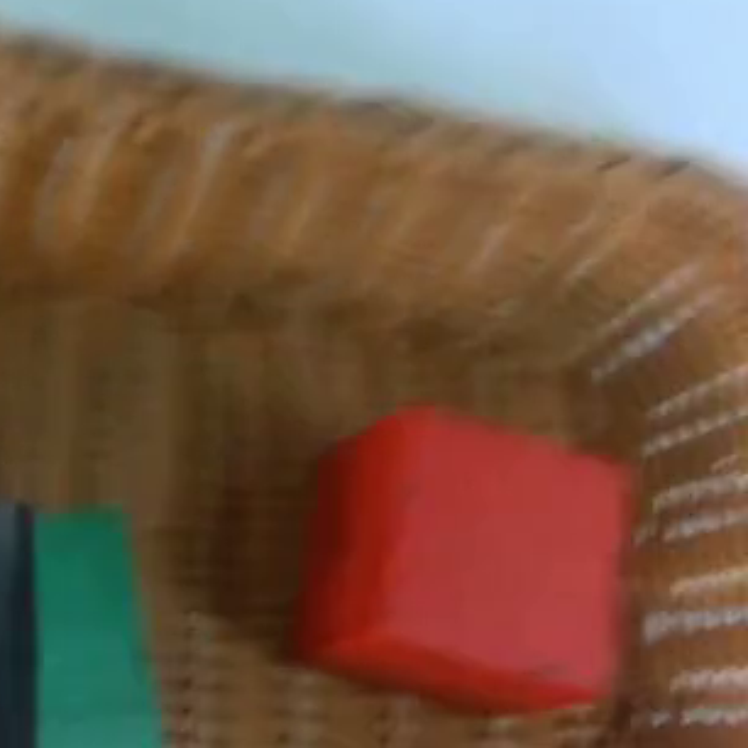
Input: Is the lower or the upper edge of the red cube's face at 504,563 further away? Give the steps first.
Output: Normal (right, down, forward): x=0.41, y=-0.28, z=-0.87
Result: the upper edge
